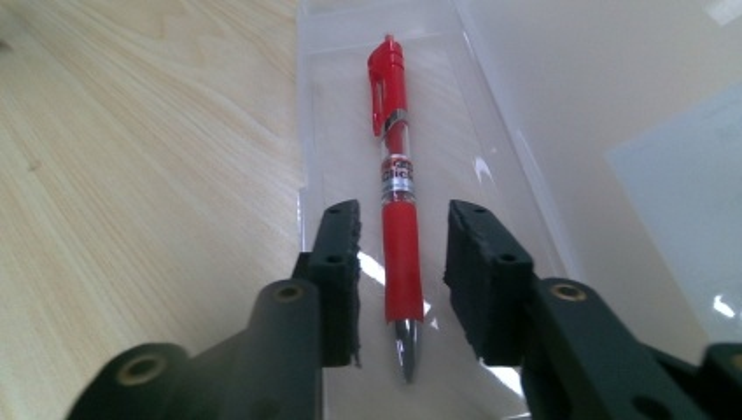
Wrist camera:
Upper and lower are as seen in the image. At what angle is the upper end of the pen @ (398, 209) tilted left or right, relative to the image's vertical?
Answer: Left by 4°.
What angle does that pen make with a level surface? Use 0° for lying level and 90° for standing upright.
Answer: 0°.
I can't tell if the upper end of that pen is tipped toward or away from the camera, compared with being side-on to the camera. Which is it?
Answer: Away.
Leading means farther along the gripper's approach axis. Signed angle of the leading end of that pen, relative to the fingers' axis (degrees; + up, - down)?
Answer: 41
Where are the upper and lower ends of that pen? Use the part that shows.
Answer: (384, 36) and (411, 382)
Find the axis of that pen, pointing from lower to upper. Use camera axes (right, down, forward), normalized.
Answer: [-0.03, -0.85, 0.52]
